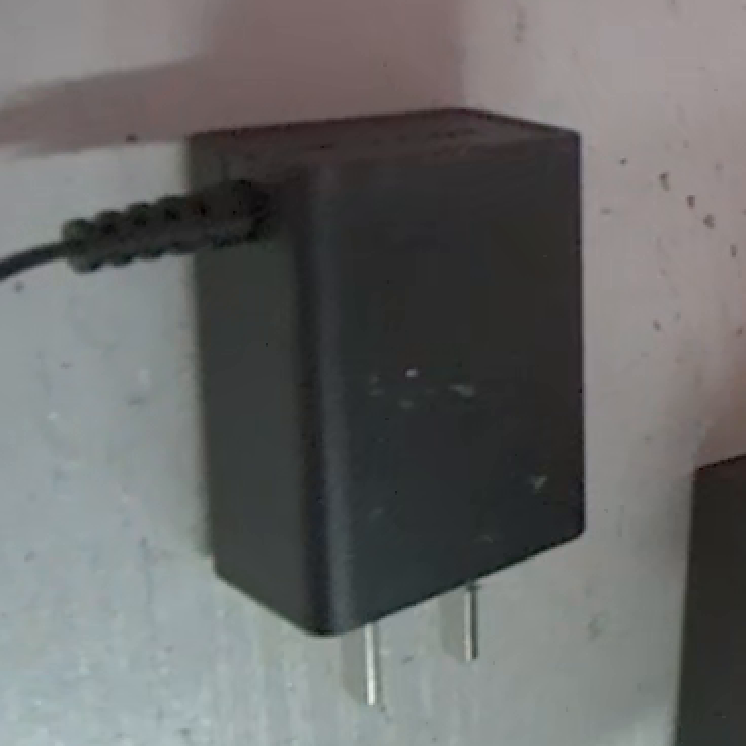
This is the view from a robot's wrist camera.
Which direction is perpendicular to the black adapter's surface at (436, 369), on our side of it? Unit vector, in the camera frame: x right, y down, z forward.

(0.50, 0.24, -0.83)

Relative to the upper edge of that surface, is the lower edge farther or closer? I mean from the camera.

farther

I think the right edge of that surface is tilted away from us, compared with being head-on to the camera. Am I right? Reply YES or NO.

YES

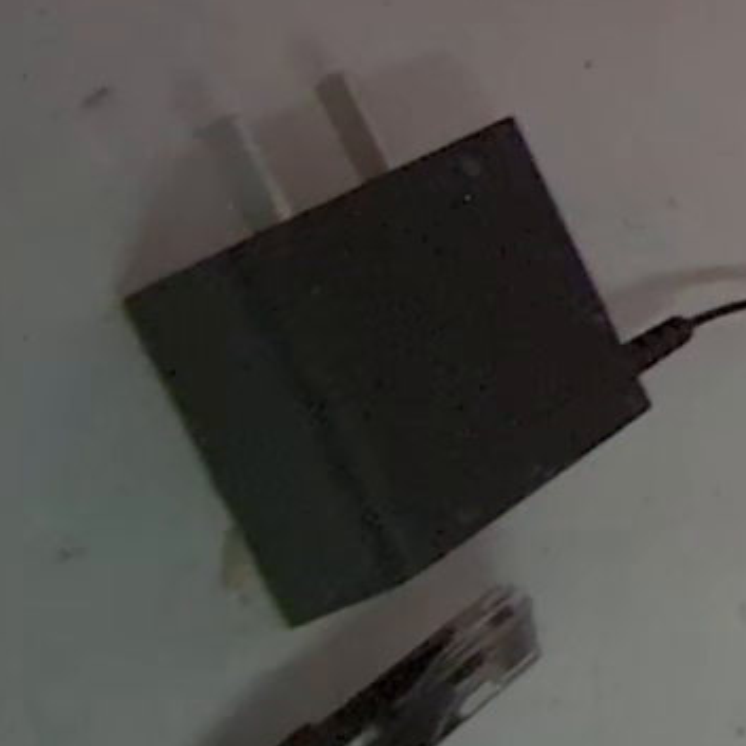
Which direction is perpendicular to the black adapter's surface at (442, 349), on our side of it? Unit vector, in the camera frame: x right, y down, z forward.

(0.42, -0.16, -0.90)

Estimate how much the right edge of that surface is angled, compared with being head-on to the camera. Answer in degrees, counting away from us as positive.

26

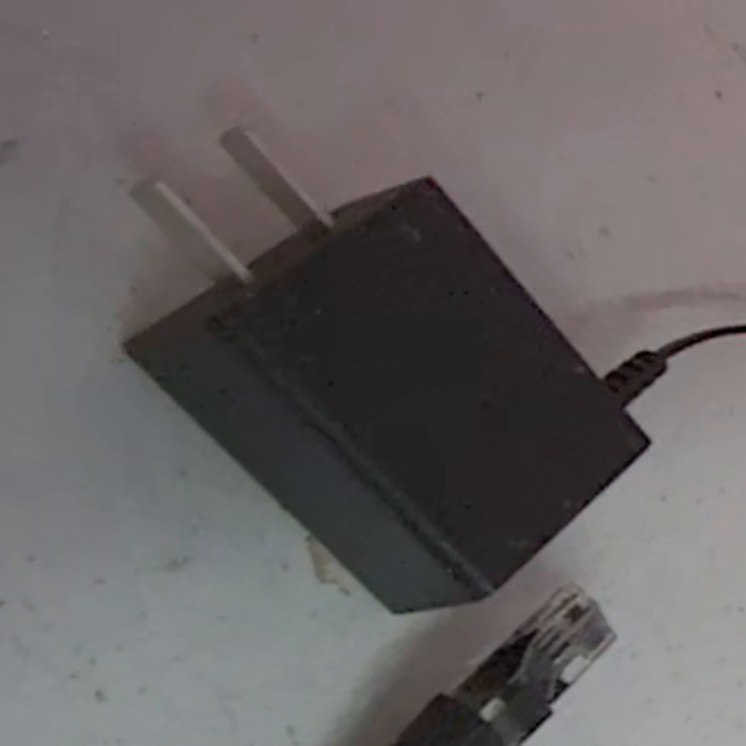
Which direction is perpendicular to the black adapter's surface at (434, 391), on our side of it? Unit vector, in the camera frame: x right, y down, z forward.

(0.45, -0.15, -0.88)

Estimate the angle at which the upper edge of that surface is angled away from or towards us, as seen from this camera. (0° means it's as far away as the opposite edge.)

away from us by 9 degrees

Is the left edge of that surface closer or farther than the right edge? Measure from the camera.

closer

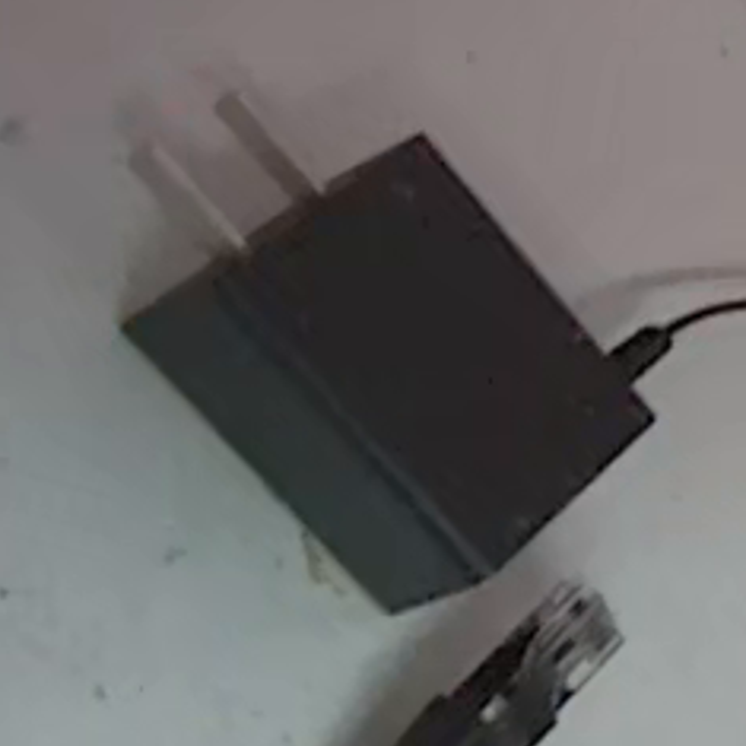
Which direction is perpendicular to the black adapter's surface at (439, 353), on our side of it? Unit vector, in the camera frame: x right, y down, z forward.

(0.45, -0.23, -0.86)

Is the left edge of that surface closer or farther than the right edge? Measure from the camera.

closer

